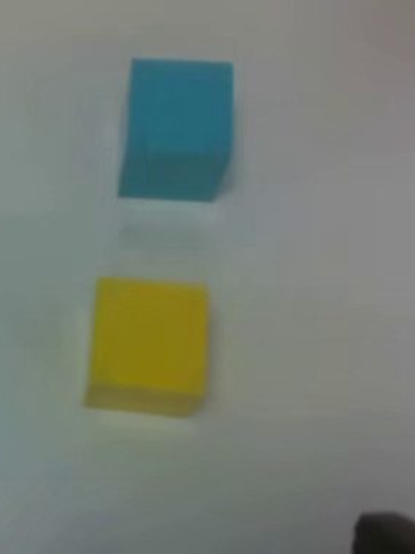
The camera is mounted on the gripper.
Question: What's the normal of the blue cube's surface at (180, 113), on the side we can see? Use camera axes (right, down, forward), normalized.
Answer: x=0.18, y=-0.36, z=-0.91

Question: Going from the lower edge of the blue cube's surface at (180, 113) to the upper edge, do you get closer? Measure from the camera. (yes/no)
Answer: No

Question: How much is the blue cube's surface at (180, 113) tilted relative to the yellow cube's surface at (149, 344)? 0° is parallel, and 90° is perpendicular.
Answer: 2 degrees

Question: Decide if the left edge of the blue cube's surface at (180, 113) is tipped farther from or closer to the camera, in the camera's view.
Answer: Closer

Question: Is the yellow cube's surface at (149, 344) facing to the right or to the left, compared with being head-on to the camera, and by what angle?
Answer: 9 degrees right

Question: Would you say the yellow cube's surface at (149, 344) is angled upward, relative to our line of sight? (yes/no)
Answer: Yes

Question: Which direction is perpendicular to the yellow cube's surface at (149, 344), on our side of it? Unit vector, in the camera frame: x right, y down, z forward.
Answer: x=0.21, y=-0.39, z=-0.90

